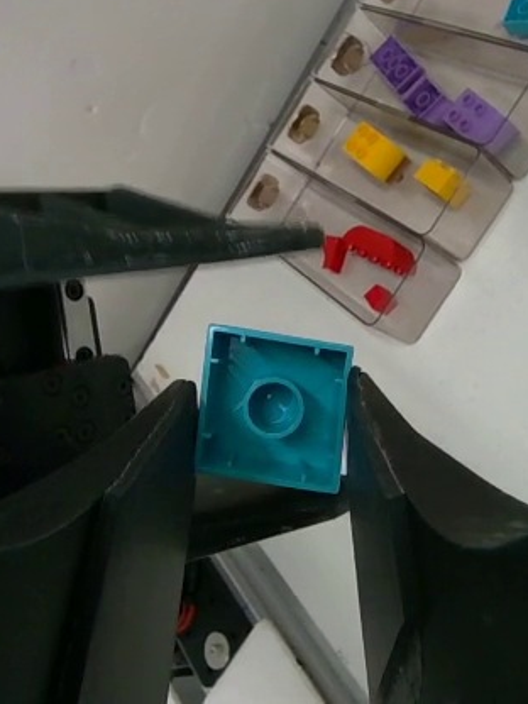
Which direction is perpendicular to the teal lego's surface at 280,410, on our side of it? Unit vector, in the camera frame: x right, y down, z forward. [-0.06, -0.10, -0.99]
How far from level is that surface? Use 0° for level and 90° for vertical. 41°
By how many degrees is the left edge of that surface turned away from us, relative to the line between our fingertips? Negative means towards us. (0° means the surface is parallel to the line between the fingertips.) 0
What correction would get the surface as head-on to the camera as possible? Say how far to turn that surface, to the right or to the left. turn it right by 2°
